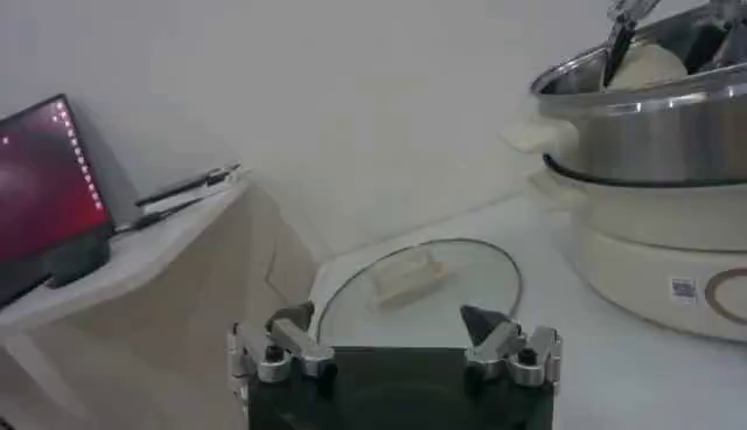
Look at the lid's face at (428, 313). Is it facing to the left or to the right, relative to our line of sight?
Left.
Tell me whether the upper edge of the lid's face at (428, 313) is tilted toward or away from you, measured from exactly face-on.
Away.
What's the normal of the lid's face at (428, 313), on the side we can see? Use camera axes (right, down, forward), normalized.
[-0.38, -0.85, -0.36]
